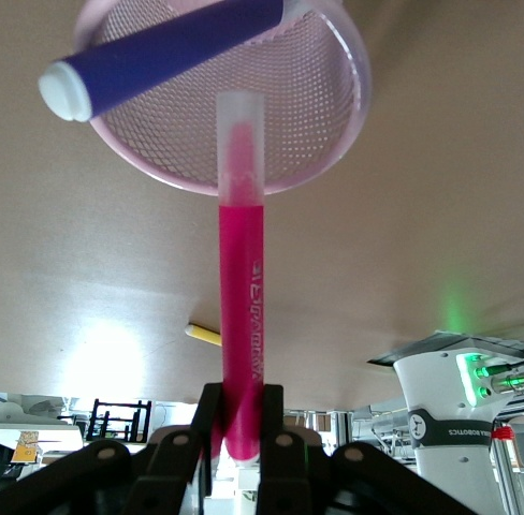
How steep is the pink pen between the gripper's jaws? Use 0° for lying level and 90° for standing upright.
49°.

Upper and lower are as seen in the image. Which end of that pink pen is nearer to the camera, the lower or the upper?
Upper.

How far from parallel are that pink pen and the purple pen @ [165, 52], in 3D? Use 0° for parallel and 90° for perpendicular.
64°.

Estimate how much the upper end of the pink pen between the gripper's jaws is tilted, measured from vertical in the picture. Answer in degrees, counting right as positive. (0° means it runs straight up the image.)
-1

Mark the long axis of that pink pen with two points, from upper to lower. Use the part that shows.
[239, 91] and [243, 461]

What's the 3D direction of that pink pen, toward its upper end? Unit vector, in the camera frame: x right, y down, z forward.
(0.00, -0.98, -0.21)

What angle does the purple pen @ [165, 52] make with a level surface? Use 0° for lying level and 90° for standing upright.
53°.

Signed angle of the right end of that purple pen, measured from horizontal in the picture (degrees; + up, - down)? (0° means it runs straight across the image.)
22

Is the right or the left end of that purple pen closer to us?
Left.

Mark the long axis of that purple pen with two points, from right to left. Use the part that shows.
[284, 4] and [45, 101]

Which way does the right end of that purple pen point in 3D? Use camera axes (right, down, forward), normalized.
(0.58, -0.58, 0.57)

